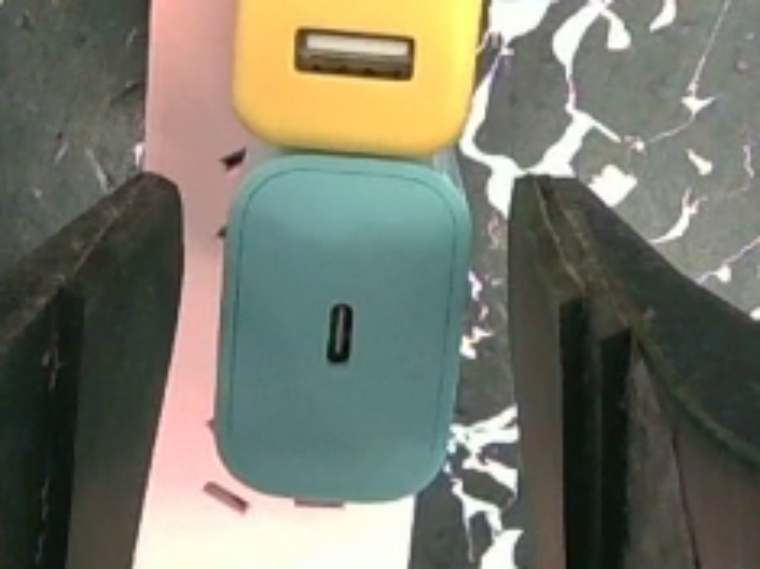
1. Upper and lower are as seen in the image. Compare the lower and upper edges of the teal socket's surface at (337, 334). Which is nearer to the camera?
the upper edge
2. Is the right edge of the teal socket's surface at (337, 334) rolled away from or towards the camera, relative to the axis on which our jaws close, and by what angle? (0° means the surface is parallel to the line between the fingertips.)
0°
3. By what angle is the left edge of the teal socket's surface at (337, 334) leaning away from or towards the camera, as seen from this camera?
1° away from the camera
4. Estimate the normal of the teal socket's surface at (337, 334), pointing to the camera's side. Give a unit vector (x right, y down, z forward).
(0.01, 0.40, -0.91)
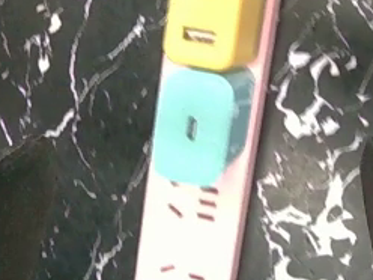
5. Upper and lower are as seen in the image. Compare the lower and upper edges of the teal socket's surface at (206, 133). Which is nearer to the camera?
the upper edge
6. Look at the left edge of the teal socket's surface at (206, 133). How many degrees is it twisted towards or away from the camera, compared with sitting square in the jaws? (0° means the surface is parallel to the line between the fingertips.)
14° away from the camera
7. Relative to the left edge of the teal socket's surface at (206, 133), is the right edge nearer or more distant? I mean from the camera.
nearer
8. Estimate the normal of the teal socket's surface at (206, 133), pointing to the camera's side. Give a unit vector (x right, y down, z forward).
(-0.29, 0.22, -0.93)
